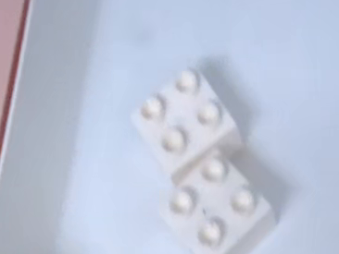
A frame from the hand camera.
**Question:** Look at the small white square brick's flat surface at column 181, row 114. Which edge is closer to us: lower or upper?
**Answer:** The lower edge

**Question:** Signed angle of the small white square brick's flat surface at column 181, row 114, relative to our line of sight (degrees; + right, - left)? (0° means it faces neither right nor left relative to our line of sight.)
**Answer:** -12

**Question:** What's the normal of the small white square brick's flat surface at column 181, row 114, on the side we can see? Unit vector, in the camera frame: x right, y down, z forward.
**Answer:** (-0.19, -0.51, -0.84)

